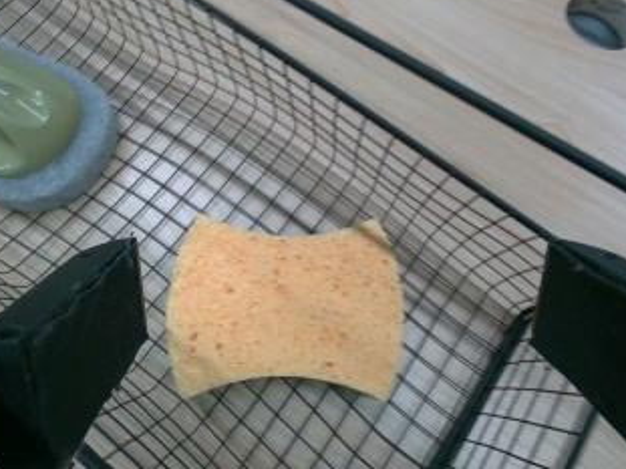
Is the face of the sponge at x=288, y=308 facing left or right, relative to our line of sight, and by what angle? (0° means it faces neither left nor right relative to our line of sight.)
right by 1 degree

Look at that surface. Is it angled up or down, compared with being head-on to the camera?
up

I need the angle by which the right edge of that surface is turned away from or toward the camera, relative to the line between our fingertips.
away by 2 degrees

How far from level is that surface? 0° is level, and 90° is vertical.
3 degrees

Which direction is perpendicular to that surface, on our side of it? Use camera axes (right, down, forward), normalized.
(0.07, -0.36, -0.93)

